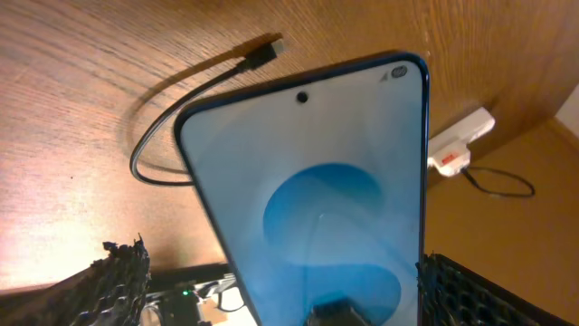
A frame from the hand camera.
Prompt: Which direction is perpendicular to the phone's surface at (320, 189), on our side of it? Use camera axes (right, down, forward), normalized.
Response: x=0.14, y=0.45, z=-0.88

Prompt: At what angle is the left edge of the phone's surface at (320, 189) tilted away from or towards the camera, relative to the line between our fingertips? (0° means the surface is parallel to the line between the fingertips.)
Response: 9° towards the camera

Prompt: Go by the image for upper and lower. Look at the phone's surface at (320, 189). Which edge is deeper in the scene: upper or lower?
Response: the lower edge

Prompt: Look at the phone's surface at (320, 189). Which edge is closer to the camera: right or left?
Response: the left edge

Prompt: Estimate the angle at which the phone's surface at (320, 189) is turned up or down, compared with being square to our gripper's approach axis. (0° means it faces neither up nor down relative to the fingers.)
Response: 1° down

